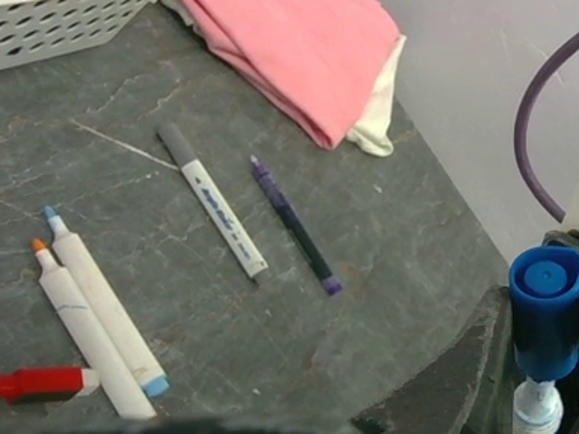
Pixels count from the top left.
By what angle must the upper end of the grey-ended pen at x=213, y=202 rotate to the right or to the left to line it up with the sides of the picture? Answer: turn it 33 degrees right
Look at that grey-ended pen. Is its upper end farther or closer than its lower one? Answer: farther
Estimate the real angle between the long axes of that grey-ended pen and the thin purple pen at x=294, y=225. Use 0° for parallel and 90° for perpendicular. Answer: 3 degrees
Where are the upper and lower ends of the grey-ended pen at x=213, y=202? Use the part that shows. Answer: x=162, y=124 and x=261, y=275
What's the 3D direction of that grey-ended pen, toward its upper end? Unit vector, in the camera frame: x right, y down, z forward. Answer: (-0.51, -0.83, 0.23)
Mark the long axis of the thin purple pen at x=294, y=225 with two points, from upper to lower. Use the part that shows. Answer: x=250, y=156 and x=336, y=292
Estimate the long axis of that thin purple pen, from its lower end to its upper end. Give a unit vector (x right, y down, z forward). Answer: (-0.49, -0.83, 0.27)
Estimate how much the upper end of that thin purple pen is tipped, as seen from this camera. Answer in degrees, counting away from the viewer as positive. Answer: 15
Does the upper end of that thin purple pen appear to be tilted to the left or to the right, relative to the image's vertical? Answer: left
